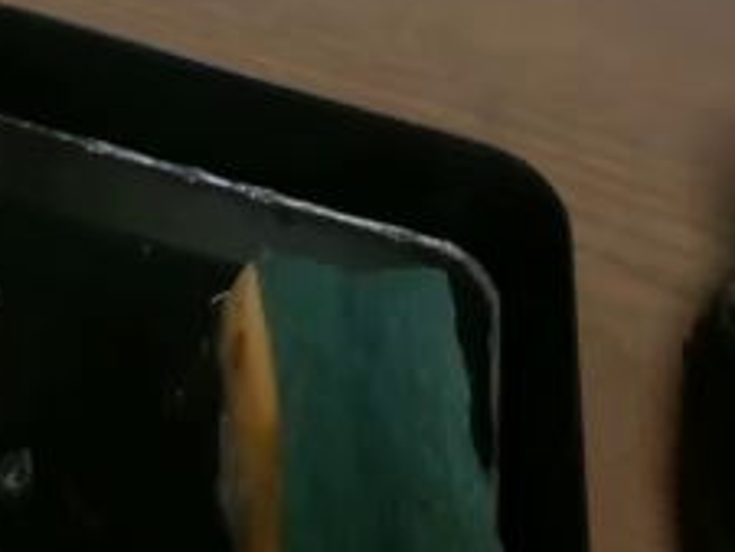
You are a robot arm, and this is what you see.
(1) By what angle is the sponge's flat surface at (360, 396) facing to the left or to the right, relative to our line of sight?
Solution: right by 18 degrees
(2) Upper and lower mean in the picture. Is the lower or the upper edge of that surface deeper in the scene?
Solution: upper
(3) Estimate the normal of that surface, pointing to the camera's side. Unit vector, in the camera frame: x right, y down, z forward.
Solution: (0.26, -0.61, -0.75)
